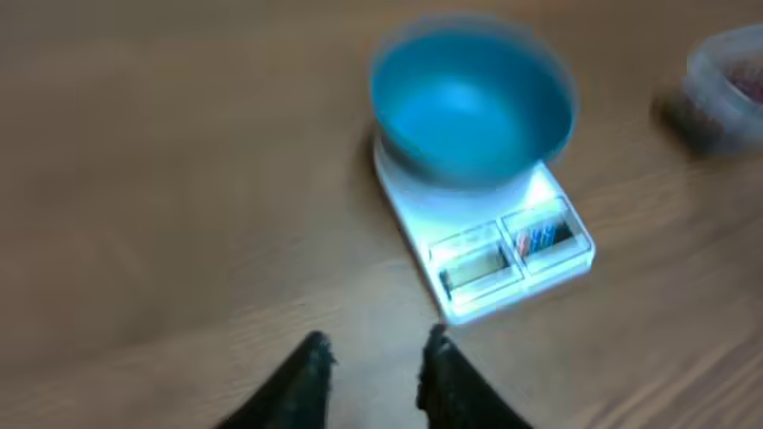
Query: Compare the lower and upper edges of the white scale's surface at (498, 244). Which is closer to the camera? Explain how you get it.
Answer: Normal (right, down, forward): [0.11, -0.38, -0.92]
Result: the lower edge
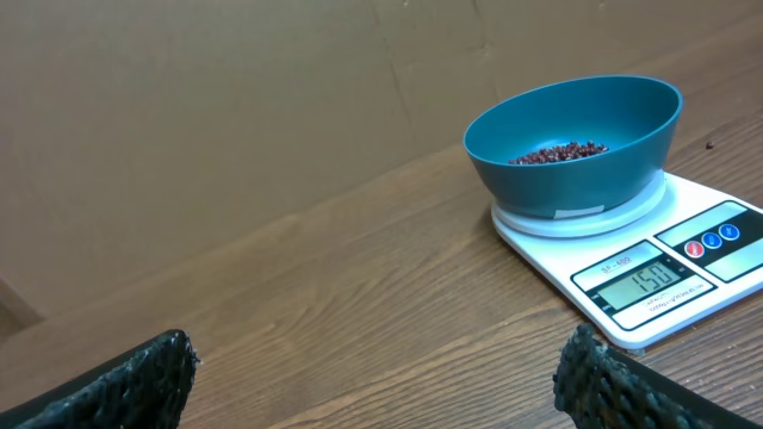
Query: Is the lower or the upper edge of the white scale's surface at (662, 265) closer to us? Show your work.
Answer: Normal (right, down, forward): [-0.32, -0.75, -0.57]
Result: the lower edge
